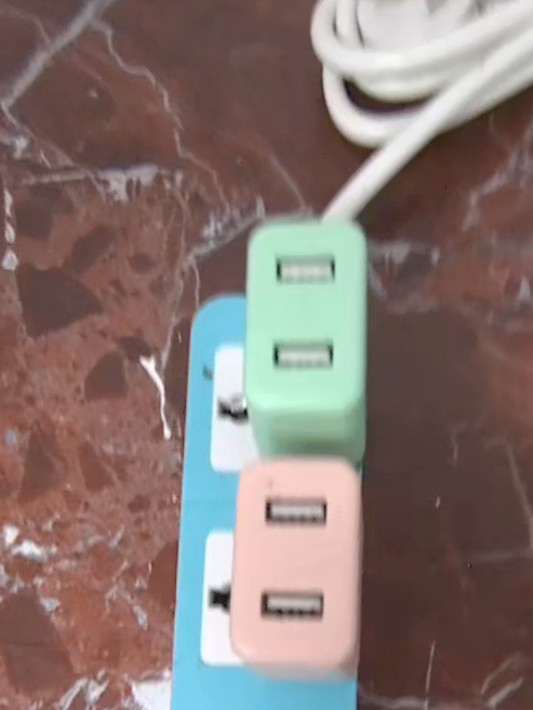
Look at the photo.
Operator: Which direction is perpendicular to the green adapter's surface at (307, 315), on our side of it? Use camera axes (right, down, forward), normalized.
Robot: x=-0.09, y=-0.43, z=-0.90
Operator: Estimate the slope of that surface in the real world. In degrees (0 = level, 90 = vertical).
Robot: 2°
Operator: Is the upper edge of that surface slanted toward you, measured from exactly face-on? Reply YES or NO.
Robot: NO
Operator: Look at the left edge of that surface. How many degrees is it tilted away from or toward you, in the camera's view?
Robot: 2° away
